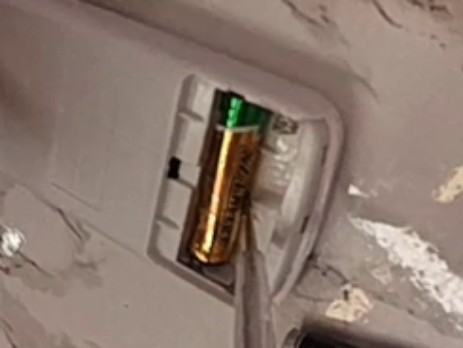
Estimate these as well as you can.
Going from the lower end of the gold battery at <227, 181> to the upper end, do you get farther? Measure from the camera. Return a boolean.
False

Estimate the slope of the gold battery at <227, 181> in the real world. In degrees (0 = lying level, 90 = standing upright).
0°.

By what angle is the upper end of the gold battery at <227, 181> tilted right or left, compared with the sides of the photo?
Right by 13°.

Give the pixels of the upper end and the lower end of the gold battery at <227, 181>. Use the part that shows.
<246, 97> and <209, 265>

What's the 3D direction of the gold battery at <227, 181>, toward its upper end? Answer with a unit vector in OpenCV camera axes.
(0.20, -0.90, -0.39)

